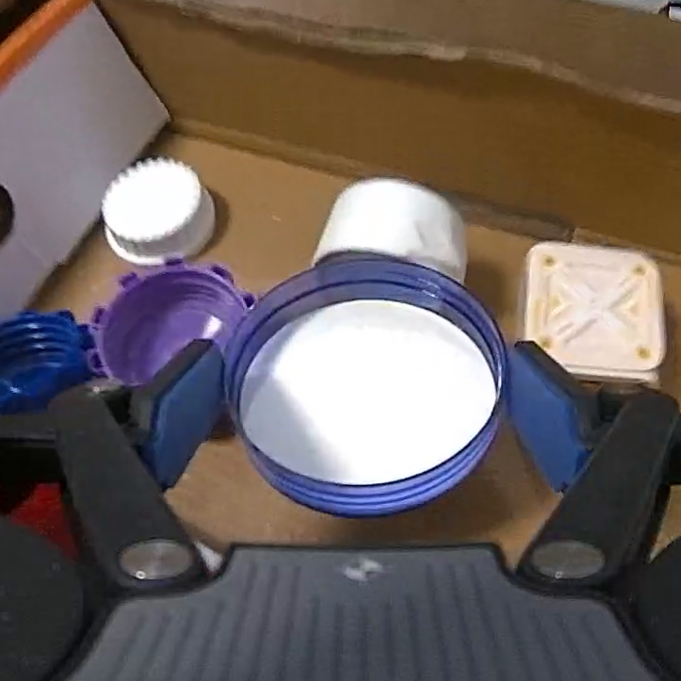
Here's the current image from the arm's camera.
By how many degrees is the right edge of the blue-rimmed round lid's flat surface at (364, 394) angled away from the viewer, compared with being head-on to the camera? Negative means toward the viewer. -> -2
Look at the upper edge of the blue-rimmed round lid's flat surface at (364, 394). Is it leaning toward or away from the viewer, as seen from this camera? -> away
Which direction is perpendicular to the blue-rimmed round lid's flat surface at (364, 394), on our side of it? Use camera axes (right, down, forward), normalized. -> [-0.06, -0.50, -0.86]
